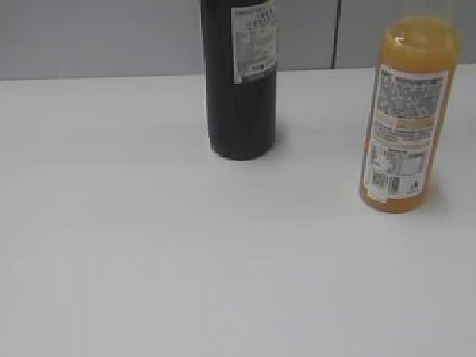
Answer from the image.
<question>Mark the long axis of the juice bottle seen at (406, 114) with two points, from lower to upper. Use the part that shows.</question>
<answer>(388, 211) and (425, 8)</answer>
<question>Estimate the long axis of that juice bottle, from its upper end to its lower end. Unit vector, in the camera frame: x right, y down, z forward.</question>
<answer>(0.02, 0.81, 0.59)</answer>
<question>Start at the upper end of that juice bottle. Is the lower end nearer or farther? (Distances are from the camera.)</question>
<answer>farther</answer>
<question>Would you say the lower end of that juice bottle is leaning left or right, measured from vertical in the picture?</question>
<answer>left</answer>
